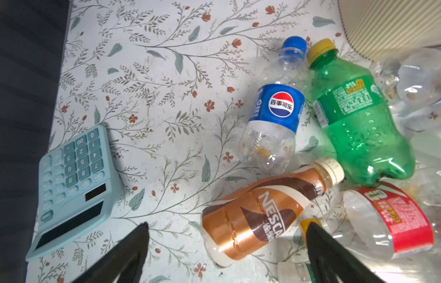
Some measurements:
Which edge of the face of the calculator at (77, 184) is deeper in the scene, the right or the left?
The left edge
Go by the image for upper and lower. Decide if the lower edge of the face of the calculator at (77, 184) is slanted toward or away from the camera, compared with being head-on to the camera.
Toward the camera
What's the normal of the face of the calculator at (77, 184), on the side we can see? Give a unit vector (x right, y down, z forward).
(-0.22, -0.30, -0.93)
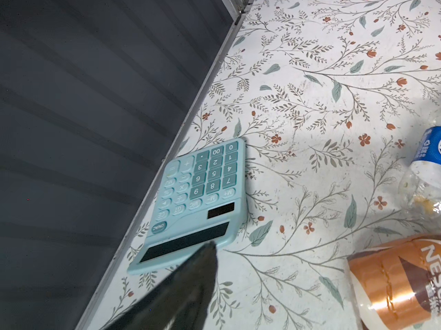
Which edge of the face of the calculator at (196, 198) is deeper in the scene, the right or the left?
The left edge
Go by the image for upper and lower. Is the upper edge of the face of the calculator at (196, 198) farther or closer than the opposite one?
Farther
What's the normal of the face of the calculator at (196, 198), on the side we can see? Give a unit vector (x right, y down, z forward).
(-0.52, -0.50, -0.69)
